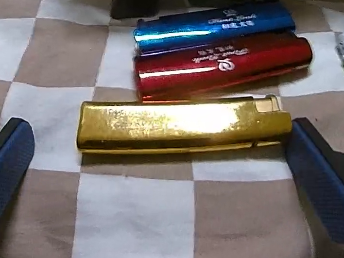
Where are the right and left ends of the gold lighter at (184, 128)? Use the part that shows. (292, 119) and (76, 129)
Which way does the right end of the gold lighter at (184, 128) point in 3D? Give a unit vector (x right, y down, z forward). x=1.00, y=-0.03, z=0.07
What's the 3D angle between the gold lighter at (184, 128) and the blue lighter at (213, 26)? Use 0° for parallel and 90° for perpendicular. 12 degrees
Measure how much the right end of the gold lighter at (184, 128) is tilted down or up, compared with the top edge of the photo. up by 3 degrees
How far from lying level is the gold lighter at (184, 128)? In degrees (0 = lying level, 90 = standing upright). 1 degree
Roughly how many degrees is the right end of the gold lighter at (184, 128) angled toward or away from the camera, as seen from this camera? away from the camera by 7 degrees
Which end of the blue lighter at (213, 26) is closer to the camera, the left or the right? the left end
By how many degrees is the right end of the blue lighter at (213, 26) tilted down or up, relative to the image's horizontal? up by 10 degrees
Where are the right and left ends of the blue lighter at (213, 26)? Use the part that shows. (293, 11) and (133, 40)
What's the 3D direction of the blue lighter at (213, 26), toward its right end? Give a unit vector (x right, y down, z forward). x=0.96, y=-0.22, z=0.15
